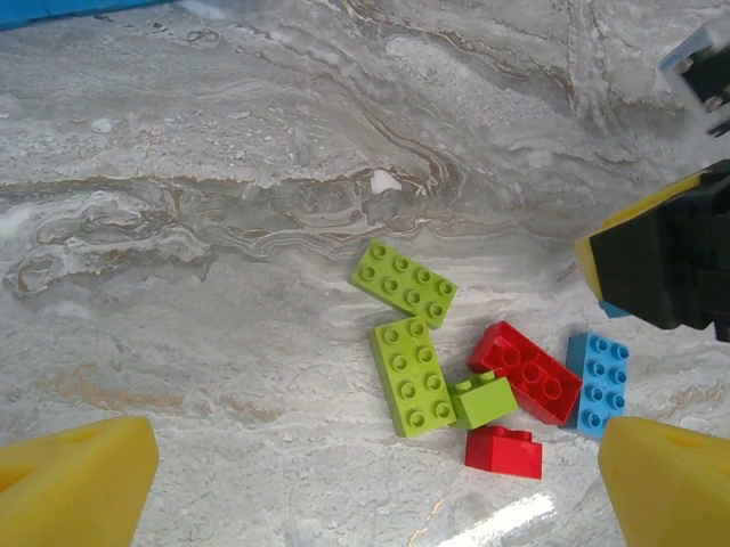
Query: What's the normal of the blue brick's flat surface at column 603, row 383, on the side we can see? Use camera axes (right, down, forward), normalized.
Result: [0.20, -0.30, -0.93]
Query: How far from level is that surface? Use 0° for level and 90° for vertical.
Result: 2°
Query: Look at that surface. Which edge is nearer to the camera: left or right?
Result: the left edge
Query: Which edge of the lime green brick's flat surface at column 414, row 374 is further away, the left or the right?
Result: the right edge
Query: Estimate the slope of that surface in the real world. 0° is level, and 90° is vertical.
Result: 2°
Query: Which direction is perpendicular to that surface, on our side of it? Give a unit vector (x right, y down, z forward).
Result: [0.23, -0.32, -0.92]
